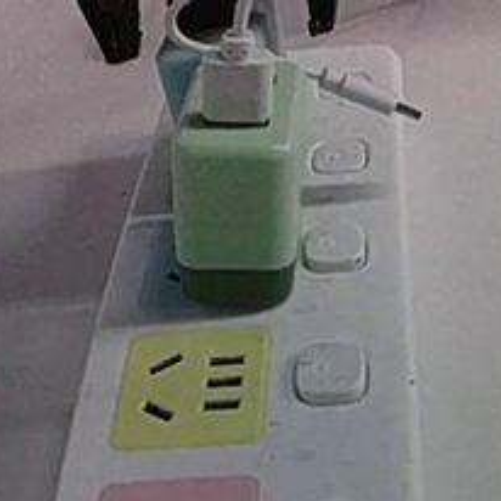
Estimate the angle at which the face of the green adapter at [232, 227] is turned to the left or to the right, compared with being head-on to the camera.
Left by 9°.
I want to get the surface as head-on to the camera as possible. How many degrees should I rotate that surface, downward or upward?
Turn it up by 38°.
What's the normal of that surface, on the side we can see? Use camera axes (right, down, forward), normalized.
[-0.10, 0.63, -0.77]
